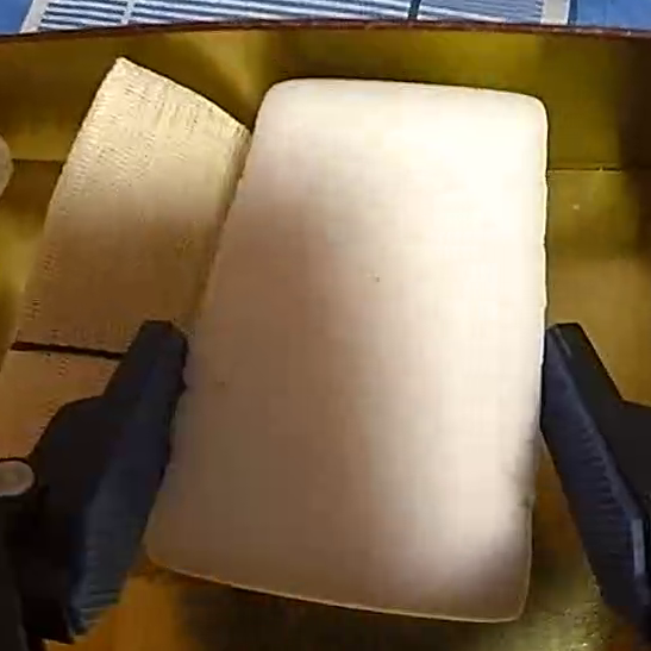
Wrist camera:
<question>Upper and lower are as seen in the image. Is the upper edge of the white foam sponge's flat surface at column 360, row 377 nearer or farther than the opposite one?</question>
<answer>Farther</answer>
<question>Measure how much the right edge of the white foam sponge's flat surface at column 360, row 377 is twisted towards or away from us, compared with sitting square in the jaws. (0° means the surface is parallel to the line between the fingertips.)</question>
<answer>Towards by 5 deg</answer>
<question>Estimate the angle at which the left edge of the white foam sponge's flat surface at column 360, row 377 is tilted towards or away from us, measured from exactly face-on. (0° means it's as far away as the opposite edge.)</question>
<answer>Away by 5 deg</answer>
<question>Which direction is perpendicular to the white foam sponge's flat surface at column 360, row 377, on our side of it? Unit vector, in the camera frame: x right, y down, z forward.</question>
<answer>(-0.12, -0.40, -0.91)</answer>
